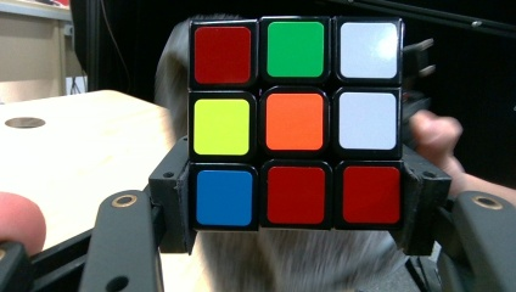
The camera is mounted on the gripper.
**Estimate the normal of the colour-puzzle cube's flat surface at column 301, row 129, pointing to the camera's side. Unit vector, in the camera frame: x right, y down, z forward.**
[-0.04, 0.07, -1.00]

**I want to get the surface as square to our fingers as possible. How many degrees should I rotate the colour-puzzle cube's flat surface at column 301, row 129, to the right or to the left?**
turn it 3° right

